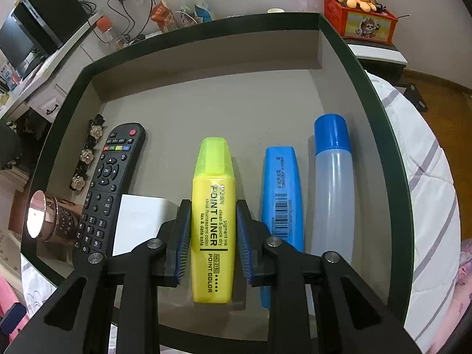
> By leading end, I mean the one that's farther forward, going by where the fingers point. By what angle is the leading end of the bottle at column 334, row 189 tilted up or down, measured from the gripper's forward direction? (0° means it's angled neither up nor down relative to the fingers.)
56 deg up
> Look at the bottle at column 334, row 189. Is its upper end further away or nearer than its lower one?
further away
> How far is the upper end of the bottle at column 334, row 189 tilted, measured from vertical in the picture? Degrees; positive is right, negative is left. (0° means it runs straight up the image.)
-1
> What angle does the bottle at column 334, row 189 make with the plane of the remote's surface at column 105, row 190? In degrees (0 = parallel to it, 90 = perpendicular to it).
7 deg
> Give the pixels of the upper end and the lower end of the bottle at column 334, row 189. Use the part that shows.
column 327, row 114 and column 330, row 263
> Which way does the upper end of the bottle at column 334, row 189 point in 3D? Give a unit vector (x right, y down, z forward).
x=0.09, y=-0.96, z=0.25
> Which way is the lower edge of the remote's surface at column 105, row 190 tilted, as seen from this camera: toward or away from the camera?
toward the camera
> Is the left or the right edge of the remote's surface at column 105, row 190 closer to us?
the right edge
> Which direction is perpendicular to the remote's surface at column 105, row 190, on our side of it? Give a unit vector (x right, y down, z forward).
x=-0.16, y=-0.37, z=-0.91
